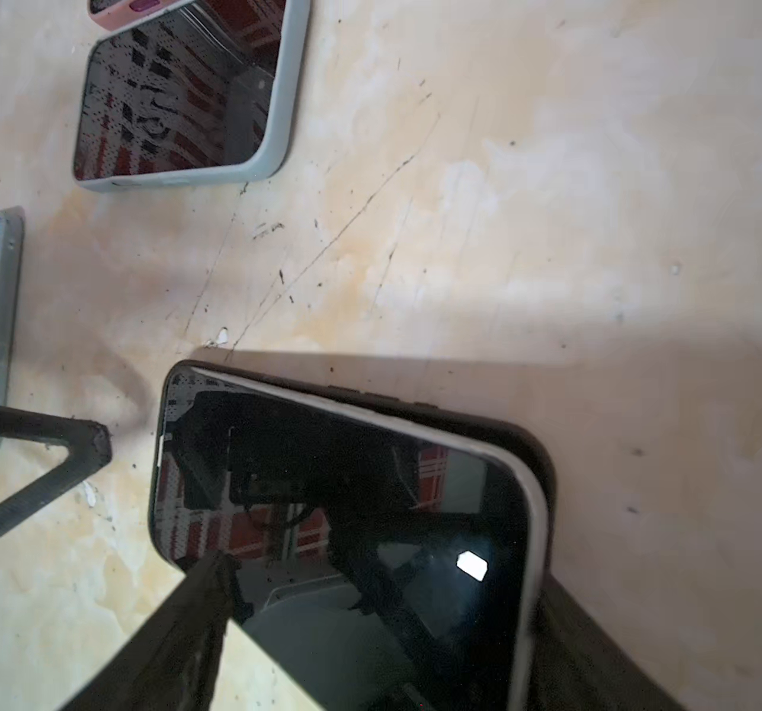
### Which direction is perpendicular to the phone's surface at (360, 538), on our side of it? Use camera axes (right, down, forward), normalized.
x=-0.52, y=-0.05, z=-0.86

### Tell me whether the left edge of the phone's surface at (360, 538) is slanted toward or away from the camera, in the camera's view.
away

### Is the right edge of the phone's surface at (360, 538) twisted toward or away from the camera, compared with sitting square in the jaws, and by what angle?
toward by 34 deg

